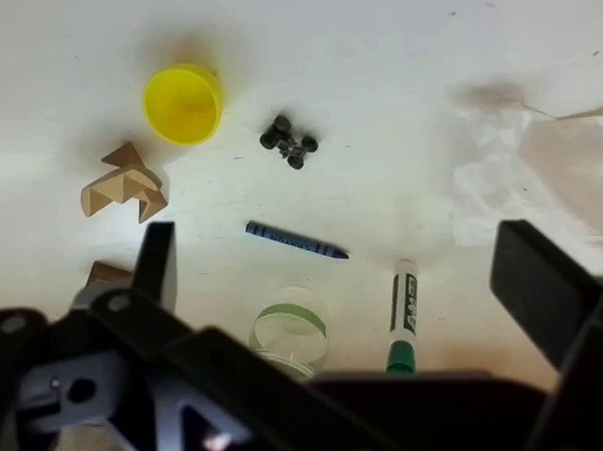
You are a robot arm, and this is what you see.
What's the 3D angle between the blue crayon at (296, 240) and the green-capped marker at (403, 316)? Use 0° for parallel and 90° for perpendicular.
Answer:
88 deg
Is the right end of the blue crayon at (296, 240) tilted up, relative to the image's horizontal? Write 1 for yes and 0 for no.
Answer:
0
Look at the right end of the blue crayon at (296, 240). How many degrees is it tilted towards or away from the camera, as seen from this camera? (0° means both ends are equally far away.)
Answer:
1 deg towards the camera
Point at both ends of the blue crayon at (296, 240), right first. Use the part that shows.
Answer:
(349, 256) and (246, 225)
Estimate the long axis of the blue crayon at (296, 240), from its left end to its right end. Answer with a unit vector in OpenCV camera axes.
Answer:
(0.96, 0.27, -0.02)
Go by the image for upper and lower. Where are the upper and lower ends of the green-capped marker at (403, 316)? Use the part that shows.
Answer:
(407, 260) and (399, 375)
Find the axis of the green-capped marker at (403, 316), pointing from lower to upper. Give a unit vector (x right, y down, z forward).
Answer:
(0.19, -0.51, 0.84)
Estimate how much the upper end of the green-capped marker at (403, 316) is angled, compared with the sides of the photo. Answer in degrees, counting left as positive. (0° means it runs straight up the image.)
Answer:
-4
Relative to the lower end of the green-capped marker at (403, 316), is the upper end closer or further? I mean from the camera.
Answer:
further
